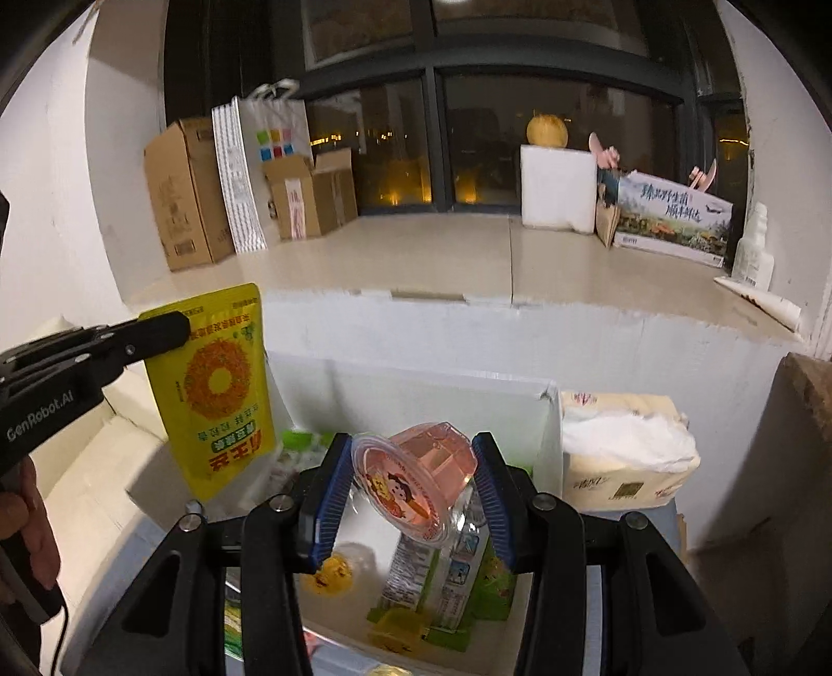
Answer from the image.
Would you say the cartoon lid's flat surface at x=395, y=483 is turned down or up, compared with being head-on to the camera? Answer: down
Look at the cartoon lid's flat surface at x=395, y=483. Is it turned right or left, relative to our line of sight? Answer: left
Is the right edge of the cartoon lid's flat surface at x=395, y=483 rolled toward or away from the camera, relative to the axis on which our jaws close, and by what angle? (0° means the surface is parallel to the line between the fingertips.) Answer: toward by 32°
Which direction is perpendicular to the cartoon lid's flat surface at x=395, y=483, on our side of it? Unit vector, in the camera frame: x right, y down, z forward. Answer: x=-0.51, y=0.07, z=-0.86
